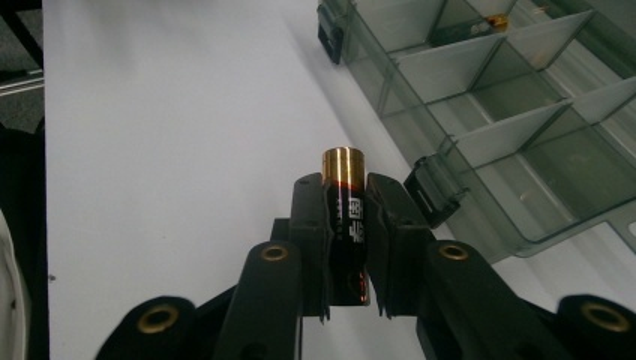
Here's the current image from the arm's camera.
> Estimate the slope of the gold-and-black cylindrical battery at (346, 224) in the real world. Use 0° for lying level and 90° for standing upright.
8°
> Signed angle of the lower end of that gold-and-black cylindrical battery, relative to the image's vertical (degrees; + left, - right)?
-3
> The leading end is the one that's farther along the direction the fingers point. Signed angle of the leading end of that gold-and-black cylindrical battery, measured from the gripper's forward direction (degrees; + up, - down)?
51
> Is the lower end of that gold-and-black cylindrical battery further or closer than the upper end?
closer
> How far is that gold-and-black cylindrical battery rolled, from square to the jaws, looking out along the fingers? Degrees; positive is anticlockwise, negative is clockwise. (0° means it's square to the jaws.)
2
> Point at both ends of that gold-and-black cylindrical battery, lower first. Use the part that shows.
(350, 305) and (341, 147)
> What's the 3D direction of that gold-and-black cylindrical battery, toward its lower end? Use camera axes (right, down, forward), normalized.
[0.03, 0.93, -0.36]
